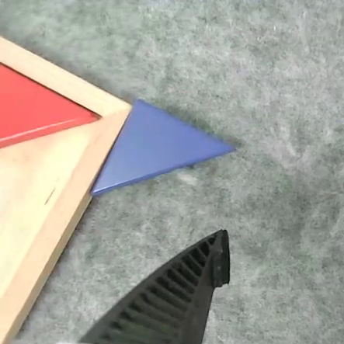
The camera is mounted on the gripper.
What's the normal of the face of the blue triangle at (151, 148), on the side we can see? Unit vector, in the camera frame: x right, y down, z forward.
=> (-0.16, -0.04, -0.99)
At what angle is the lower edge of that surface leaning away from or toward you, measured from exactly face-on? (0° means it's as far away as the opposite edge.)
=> 6° toward me.
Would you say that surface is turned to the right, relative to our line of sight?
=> No.
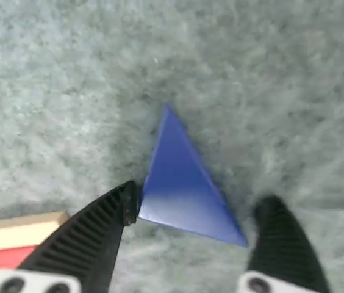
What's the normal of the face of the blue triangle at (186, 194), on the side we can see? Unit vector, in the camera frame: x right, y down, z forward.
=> (0.15, 0.18, -0.97)
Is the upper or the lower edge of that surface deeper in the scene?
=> The lower edge.
